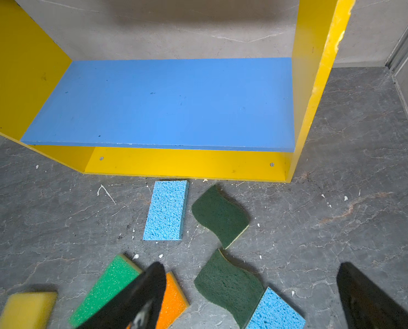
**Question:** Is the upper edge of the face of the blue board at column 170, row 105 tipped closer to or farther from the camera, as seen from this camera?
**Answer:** farther

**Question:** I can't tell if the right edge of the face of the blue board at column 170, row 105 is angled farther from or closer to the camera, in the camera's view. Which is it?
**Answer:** closer

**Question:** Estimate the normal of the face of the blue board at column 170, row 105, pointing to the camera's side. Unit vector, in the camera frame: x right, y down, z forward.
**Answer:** x=-0.29, y=-0.43, z=-0.85

